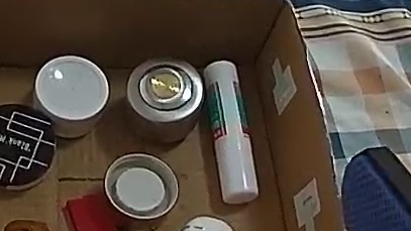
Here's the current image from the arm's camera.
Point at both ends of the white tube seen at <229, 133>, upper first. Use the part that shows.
<215, 61> and <242, 204>
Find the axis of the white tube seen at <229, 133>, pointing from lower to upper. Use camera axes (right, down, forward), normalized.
x=-0.16, y=-0.89, z=0.42
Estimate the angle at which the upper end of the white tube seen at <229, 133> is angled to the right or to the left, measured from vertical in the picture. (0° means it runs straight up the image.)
10° to the left.
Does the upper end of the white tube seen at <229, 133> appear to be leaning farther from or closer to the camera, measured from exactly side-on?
Farther from the camera.
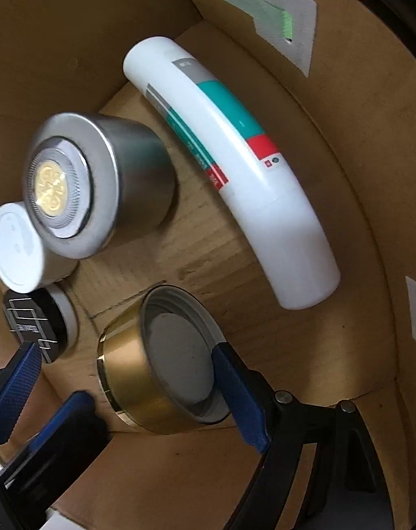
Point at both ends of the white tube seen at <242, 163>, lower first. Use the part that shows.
<314, 305> and <134, 46>
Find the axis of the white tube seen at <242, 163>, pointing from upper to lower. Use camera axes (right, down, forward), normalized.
x=0.50, y=0.86, z=0.13
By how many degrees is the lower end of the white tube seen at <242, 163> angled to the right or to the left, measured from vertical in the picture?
35° to the right.
